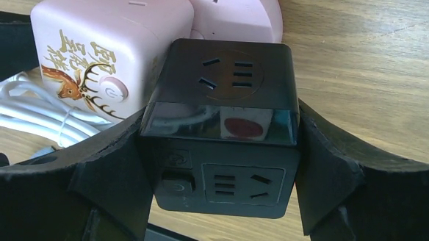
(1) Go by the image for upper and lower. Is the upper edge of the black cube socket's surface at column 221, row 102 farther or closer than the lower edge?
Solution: farther
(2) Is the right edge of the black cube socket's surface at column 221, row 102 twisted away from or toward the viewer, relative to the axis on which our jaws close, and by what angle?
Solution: away by 1 degree
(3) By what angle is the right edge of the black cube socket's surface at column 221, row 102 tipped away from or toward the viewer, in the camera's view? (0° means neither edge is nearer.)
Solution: toward by 2 degrees
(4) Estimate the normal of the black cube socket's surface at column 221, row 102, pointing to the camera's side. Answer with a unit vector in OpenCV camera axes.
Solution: [-0.05, -0.59, -0.80]
